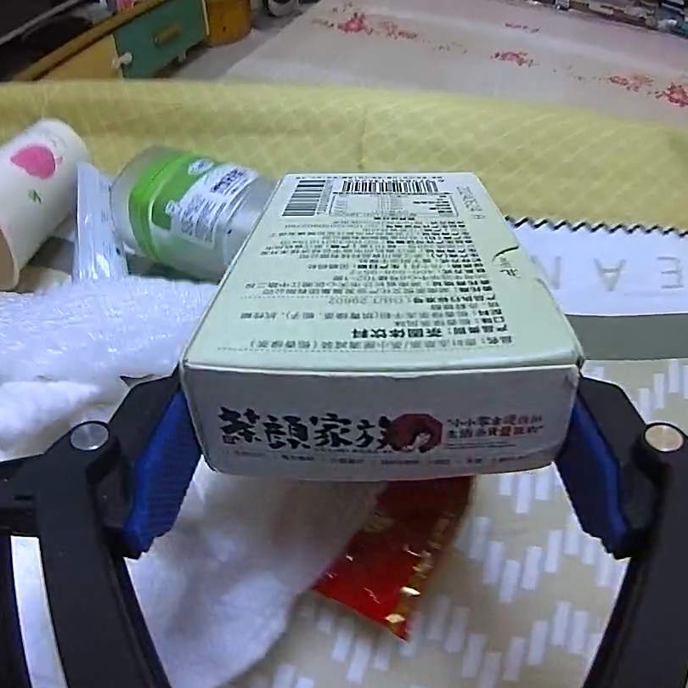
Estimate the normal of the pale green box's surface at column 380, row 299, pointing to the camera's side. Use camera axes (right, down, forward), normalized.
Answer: x=-0.04, y=-0.78, z=-0.62
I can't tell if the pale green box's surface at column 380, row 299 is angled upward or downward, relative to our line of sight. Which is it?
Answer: up
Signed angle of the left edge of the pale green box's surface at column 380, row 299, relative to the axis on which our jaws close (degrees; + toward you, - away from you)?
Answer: -1
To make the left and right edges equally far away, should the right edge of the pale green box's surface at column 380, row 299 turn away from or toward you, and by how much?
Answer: turn it away from me by 1°
